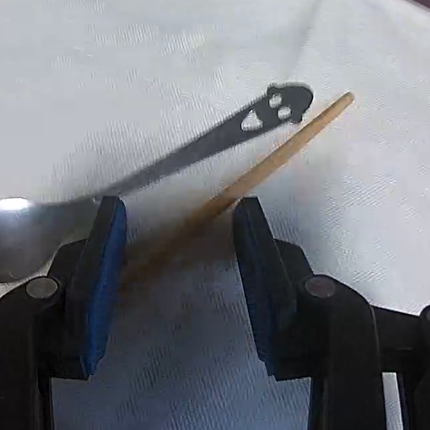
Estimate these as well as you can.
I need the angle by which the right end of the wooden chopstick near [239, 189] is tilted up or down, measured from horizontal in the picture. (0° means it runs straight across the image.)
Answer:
39° up
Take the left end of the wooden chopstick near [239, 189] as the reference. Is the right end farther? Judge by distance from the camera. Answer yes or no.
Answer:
Yes
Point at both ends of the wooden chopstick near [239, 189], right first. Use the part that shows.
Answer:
[351, 93] and [120, 278]
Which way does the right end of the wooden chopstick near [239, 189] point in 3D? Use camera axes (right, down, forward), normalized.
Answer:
(0.76, -0.60, 0.24)
